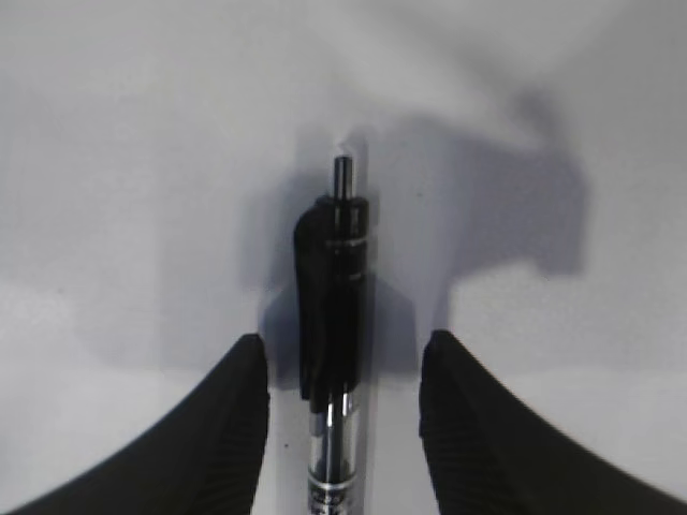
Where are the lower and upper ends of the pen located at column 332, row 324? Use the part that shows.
column 332, row 514 and column 331, row 155
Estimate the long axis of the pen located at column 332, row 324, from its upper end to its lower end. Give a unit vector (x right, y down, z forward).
[0.00, 0.95, 0.31]
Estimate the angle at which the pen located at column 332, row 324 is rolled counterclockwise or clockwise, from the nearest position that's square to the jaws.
0 degrees
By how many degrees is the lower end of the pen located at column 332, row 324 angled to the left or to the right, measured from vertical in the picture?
0 degrees
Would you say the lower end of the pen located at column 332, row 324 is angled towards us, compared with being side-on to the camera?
No
